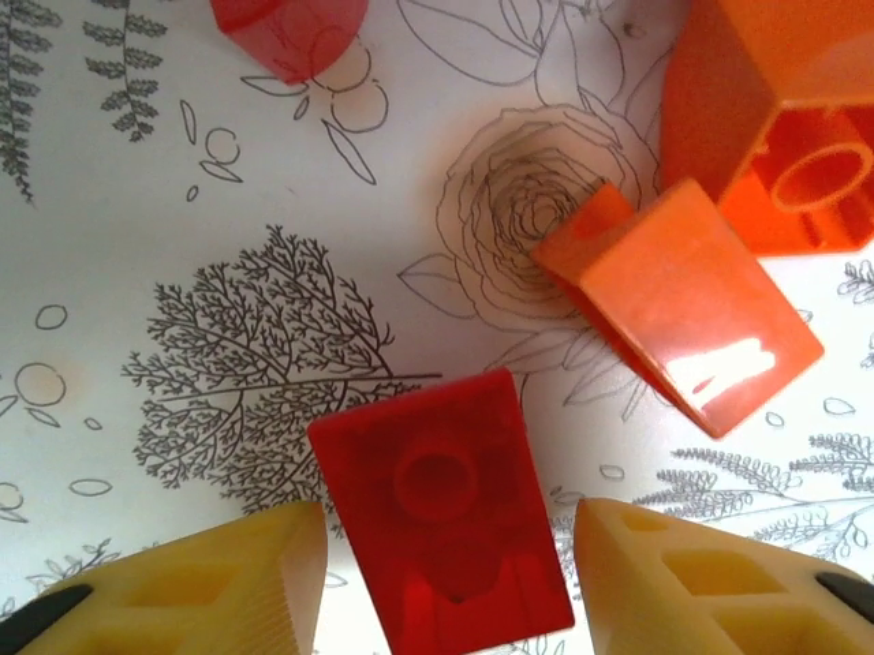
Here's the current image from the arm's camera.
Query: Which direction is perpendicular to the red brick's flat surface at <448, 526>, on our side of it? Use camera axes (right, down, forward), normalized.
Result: (0.02, 0.23, -0.97)
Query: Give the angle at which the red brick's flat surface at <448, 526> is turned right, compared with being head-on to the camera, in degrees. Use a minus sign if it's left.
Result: 3
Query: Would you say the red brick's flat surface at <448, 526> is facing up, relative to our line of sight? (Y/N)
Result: N
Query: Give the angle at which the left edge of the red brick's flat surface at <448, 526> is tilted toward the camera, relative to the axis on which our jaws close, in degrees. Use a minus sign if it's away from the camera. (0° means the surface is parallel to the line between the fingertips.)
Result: 2
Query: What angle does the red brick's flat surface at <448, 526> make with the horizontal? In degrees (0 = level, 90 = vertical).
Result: 1 degree
